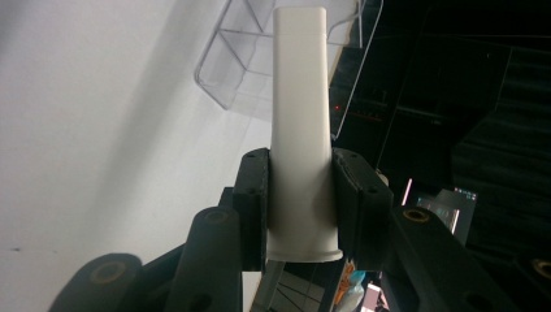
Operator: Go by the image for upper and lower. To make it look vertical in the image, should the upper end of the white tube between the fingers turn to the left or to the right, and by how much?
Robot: 0°
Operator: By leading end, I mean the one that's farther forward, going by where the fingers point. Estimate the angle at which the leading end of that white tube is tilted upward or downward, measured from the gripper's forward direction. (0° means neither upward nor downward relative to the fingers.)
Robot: up by 62°
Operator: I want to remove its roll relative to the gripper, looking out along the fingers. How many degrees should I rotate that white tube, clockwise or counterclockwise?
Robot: 0°
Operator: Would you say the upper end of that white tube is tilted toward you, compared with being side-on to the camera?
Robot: no
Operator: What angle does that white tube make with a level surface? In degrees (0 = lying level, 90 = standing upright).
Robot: 19°
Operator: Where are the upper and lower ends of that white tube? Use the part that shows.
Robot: <298, 7> and <300, 262>
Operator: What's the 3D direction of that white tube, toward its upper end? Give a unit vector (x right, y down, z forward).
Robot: (0.01, -0.98, 0.18)
